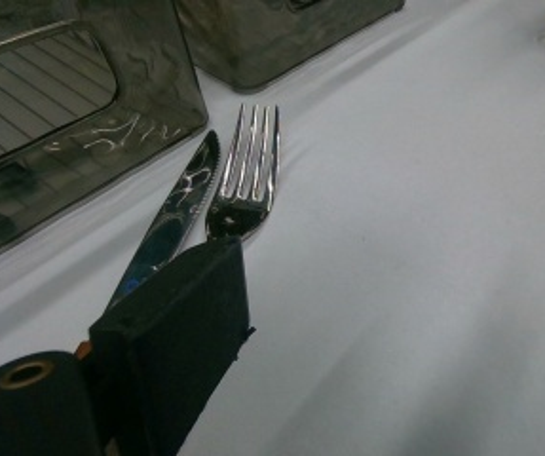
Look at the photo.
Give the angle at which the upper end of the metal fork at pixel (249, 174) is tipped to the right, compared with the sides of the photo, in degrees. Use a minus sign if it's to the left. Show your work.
Ends: upper (268, 104); lower (231, 244)
Result: 15

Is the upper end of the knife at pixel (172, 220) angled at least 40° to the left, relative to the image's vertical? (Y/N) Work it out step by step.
Ends: upper (223, 137); lower (115, 311)
Result: N

